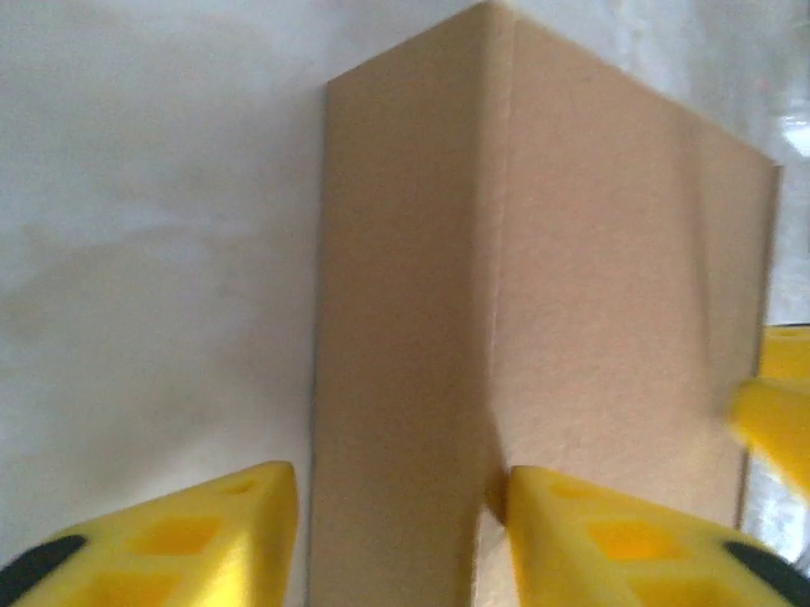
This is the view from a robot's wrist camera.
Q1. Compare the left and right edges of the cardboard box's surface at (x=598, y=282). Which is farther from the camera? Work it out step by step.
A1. Normal (right, down, forward): [0.64, 0.09, -0.77]
Result: The right edge

